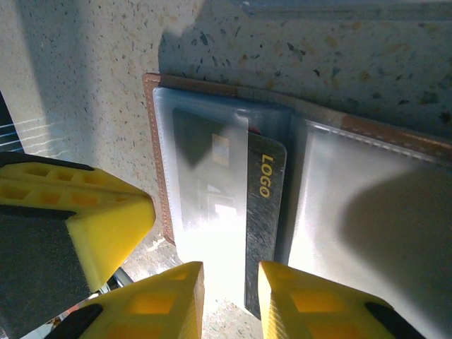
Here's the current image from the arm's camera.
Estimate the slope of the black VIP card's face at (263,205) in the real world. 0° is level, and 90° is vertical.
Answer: 7°.
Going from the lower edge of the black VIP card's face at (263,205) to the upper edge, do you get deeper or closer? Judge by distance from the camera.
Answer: Closer.
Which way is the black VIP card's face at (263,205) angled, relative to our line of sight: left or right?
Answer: Left.
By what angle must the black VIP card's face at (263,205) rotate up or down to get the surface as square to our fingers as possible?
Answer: Turn it 3° up.
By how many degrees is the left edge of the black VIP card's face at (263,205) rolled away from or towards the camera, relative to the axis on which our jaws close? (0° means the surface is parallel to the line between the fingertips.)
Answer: 37° away.
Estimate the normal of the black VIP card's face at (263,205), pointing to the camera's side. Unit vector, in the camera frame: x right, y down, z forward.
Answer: x=-0.60, y=0.39, z=-0.69
